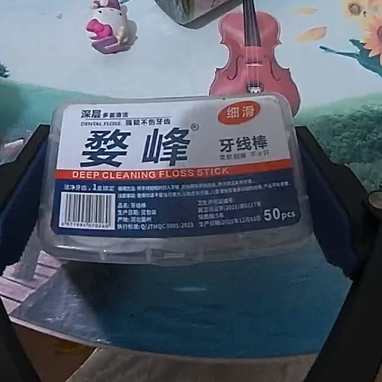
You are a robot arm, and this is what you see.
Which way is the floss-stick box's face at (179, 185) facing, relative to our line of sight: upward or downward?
Up.
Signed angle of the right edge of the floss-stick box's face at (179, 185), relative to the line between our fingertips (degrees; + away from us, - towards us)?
-2
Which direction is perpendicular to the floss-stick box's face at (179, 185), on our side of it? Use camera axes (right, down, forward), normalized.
x=0.01, y=-0.24, z=-0.97
